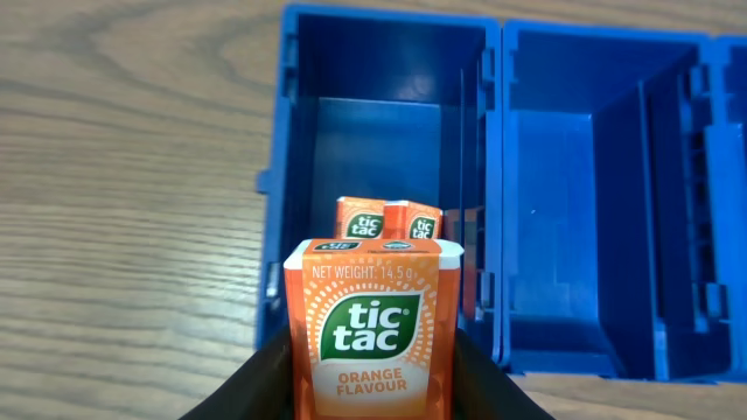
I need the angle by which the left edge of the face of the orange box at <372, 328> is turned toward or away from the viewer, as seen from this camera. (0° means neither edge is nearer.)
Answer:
Away from the viewer by 1 deg.
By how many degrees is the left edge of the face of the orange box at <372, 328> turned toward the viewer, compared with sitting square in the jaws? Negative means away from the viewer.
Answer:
2
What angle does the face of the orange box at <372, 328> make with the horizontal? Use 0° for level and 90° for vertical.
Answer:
16 deg.
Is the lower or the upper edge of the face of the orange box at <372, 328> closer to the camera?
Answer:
The upper edge.
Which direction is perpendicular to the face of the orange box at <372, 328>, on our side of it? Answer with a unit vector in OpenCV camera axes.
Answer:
(-0.01, 0.12, -0.99)
